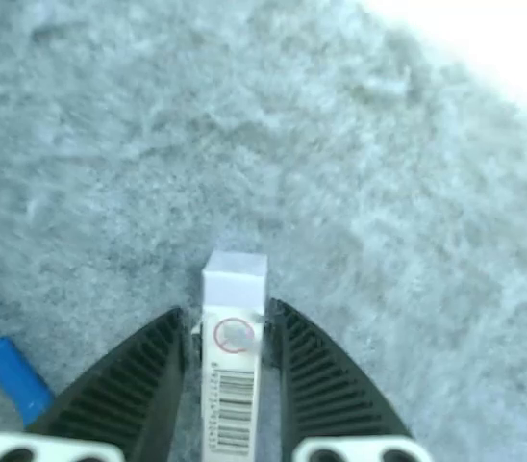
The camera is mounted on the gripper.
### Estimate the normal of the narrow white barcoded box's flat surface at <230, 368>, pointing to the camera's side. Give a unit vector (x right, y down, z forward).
(-0.03, 0.35, -0.93)

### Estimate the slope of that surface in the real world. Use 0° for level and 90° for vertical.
5 degrees

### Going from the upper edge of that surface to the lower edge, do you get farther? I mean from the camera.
Yep

